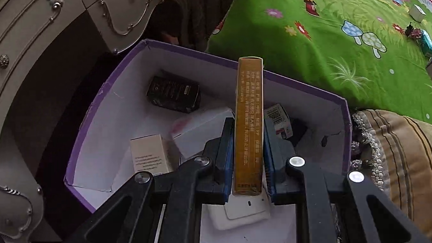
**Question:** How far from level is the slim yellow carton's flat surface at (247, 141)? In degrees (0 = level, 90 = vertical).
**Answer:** 13°.

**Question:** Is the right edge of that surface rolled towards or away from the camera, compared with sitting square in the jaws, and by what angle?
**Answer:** 2° towards the camera.

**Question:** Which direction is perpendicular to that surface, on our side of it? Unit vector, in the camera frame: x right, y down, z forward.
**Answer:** (-0.16, -0.18, -0.97)

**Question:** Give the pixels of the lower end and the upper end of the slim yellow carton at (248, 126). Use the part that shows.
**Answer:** (246, 195) and (250, 56)

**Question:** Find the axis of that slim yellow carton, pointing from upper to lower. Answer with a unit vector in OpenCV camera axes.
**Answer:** (-0.08, 0.98, -0.17)

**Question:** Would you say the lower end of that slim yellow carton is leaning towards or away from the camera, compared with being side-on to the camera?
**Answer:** Towards the camera.

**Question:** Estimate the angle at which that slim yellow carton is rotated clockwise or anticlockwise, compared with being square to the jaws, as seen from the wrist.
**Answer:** 2° clockwise.

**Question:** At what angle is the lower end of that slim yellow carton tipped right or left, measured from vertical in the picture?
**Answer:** 2° left.

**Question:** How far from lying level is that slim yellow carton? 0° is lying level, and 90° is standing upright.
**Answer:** 10°.

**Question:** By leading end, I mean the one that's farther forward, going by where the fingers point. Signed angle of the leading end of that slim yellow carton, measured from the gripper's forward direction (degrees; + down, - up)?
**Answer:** -50

